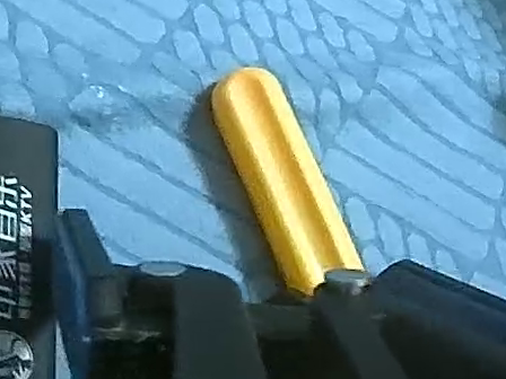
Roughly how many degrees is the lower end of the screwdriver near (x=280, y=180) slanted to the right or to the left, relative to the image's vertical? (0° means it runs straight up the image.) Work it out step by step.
Ends: lower (x=324, y=289); upper (x=234, y=71)
Result: 23° right
